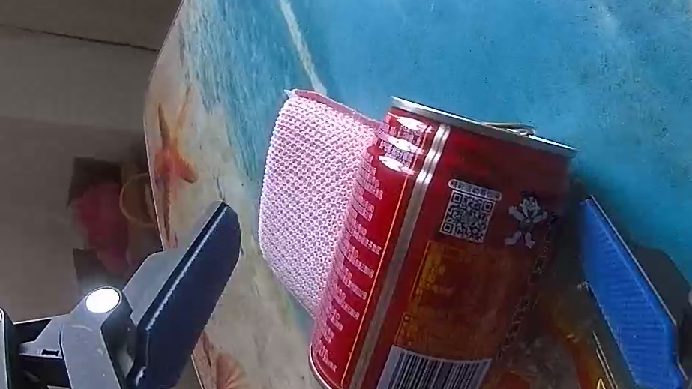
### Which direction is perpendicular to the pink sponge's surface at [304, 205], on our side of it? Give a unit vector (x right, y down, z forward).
x=-0.77, y=0.05, z=-0.64

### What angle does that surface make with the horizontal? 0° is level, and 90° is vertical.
1°

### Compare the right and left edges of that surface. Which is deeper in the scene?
left

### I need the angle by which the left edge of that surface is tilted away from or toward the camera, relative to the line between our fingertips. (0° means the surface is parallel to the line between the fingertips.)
away by 43°

